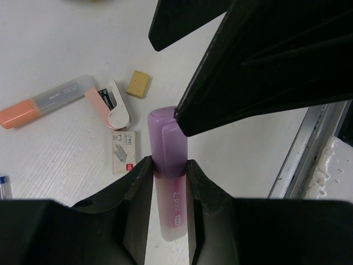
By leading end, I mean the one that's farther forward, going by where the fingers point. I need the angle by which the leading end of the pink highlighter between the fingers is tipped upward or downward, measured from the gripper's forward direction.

upward by 74°

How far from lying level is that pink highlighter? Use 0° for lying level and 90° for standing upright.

40°

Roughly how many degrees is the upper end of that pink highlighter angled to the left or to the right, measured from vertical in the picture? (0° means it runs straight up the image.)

to the left by 5°

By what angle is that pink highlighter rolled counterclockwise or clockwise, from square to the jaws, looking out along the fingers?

counterclockwise by 3°

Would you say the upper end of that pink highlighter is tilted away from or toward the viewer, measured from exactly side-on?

toward the viewer

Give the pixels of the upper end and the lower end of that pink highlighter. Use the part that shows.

(163,107) and (176,240)

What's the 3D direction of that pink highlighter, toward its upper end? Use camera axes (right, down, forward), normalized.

(-0.05, -0.84, -0.54)

